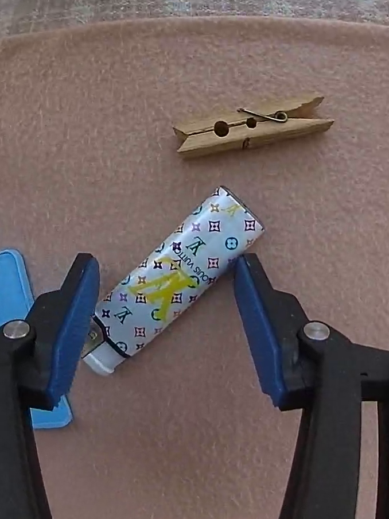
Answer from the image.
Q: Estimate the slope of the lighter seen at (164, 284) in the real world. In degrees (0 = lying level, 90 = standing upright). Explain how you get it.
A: Ends: upper (241, 201); lower (84, 361)
Axis, lower to upper (right, down, forward): x=0.68, y=-0.73, z=-0.07
Up: x=-0.05, y=0.02, z=-1.00
Result: 1 degree
